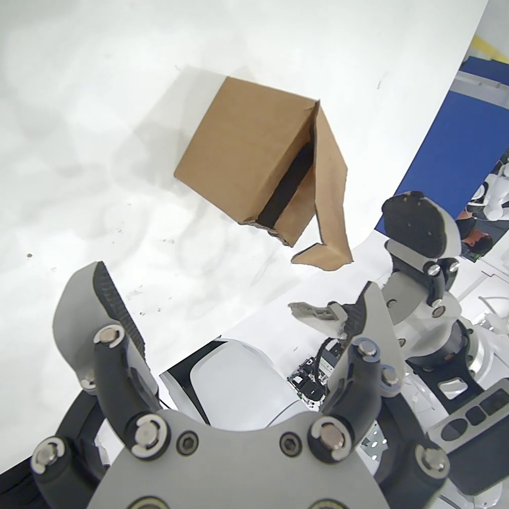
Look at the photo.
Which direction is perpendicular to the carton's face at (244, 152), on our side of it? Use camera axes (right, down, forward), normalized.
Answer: [-0.45, -0.11, -0.88]
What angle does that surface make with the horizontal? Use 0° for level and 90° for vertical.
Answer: 85°
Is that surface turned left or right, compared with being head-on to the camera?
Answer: left
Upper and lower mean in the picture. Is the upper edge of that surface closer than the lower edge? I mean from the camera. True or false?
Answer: false
